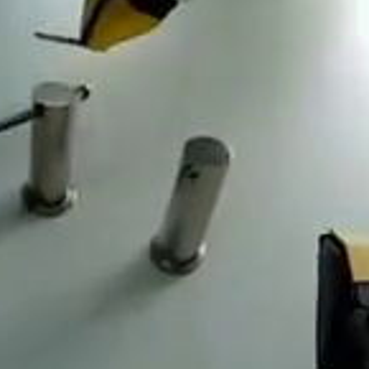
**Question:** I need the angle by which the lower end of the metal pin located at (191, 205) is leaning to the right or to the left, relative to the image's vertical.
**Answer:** left by 16°

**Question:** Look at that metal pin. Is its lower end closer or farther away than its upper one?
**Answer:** farther away

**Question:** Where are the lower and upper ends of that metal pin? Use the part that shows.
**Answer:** (170, 273) and (210, 137)

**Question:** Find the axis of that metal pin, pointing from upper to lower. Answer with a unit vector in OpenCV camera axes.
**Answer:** (-0.18, 0.75, 0.64)

